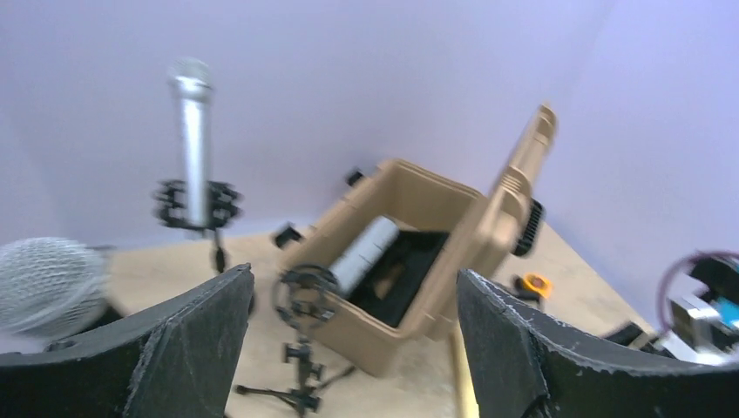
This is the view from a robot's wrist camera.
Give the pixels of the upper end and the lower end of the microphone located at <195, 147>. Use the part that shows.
<190, 57> and <200, 230>
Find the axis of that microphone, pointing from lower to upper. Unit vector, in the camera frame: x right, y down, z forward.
x=-0.03, y=-1.00, z=-0.06
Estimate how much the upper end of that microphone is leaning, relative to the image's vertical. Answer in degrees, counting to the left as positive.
3
